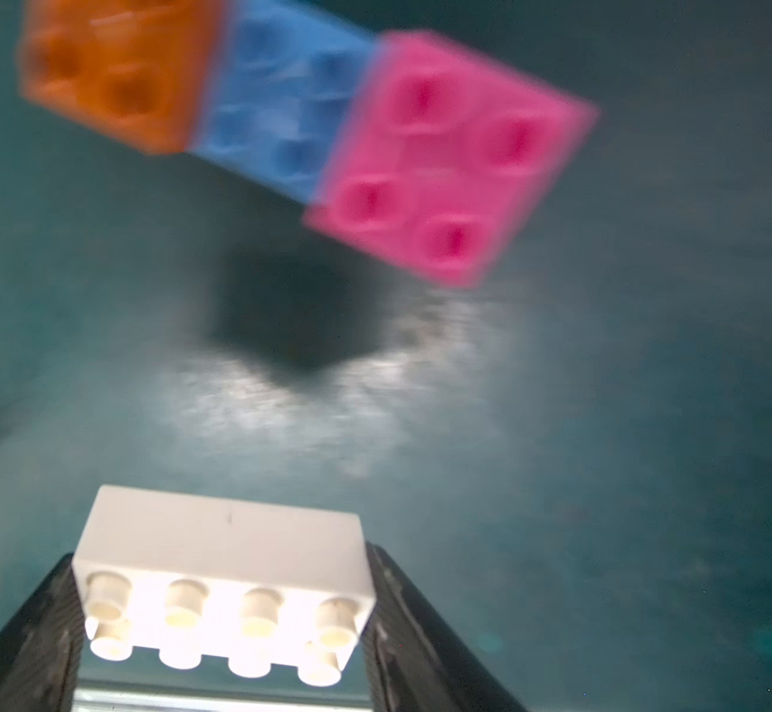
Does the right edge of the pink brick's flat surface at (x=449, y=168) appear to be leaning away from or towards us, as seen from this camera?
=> Away
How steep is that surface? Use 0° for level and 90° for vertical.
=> 2°
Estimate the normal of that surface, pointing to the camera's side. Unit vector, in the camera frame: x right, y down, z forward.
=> (0.10, 0.43, -0.90)
